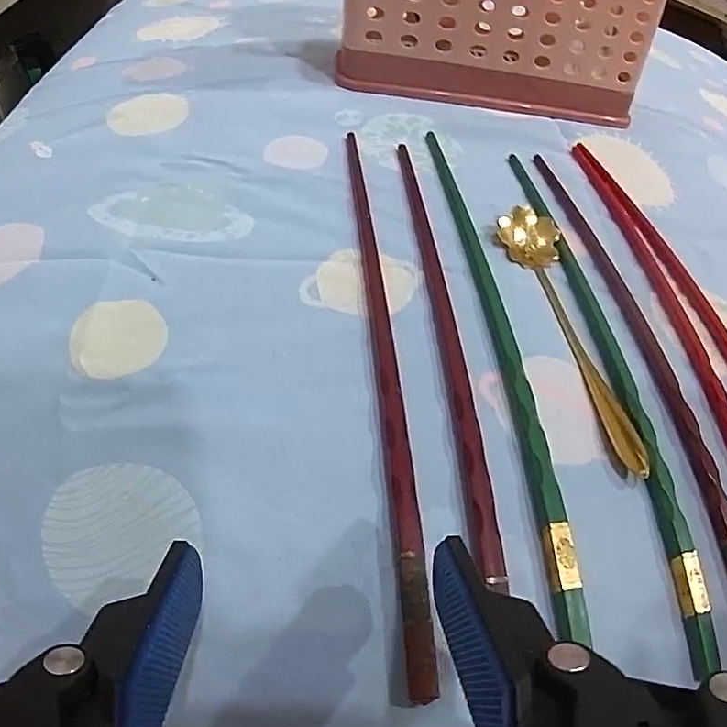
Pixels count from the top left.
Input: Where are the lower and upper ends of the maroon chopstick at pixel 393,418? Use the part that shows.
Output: 423,704 and 348,132
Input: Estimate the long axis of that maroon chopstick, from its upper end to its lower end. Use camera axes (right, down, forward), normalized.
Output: x=0.09, y=0.81, z=-0.58
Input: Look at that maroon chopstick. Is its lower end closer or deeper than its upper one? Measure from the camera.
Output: Closer
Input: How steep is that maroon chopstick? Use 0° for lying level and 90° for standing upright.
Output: 0 degrees
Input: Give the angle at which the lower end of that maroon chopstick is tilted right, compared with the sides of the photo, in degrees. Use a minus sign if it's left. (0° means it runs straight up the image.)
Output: 7
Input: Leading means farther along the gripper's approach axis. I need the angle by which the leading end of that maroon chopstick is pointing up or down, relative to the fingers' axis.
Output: 43 degrees up
